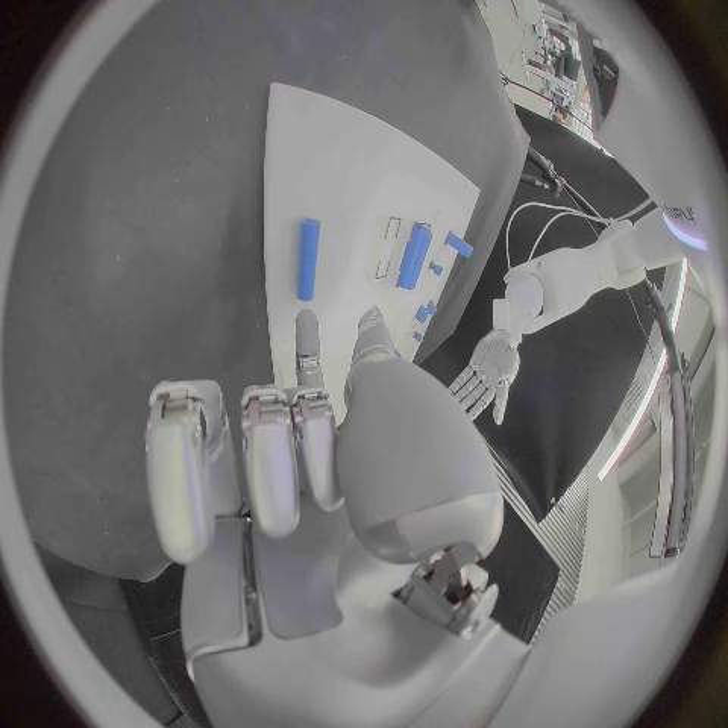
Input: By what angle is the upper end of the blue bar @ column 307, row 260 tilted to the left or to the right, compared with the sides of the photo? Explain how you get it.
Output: Ends: upper column 310, row 218; lower column 305, row 301
Result: Right by 4°.
